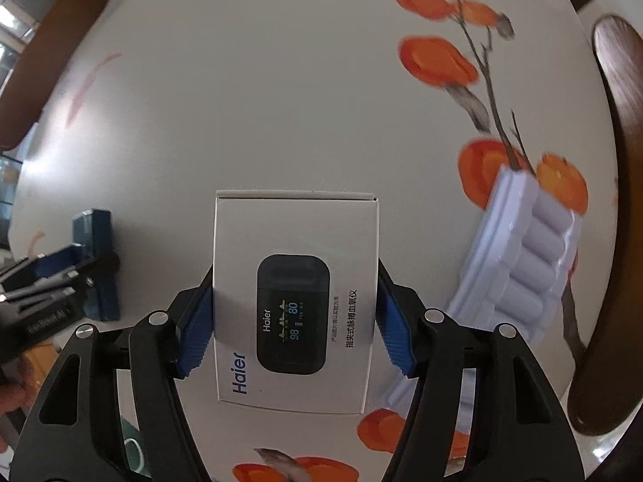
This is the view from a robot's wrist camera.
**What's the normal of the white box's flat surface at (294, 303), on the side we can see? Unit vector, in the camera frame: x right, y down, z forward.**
x=-0.02, y=-0.01, z=-1.00

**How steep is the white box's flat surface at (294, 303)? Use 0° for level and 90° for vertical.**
5 deg

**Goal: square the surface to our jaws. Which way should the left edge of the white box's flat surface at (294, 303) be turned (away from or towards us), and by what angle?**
Turn it towards us by 7 deg

